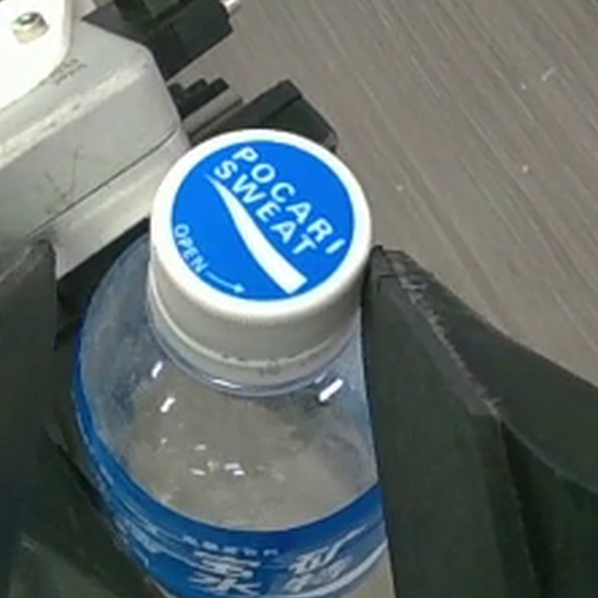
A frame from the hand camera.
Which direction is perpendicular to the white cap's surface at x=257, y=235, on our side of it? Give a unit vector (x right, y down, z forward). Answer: [0.05, -0.38, -0.92]
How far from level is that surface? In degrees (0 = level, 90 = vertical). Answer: 6°
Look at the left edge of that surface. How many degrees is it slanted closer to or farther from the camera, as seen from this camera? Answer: 1° closer to the camera
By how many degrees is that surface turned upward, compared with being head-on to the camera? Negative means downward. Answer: 26
